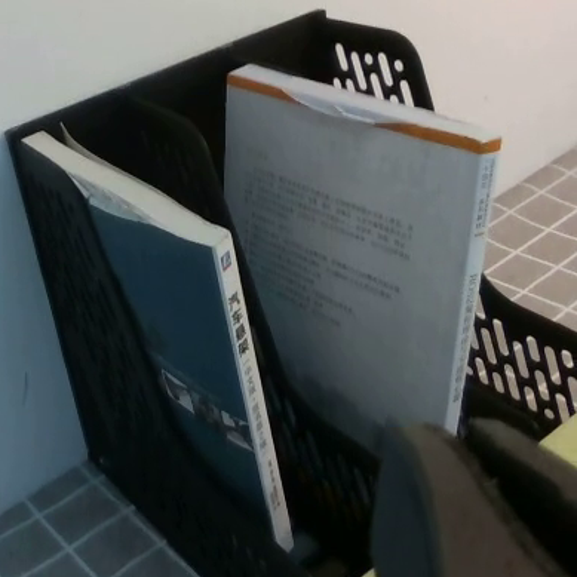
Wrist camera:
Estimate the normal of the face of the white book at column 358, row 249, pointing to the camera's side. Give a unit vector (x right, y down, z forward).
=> [-0.75, 0.37, -0.55]
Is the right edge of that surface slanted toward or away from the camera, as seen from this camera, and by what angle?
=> 49° toward the camera
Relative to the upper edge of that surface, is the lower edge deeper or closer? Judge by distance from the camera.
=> deeper
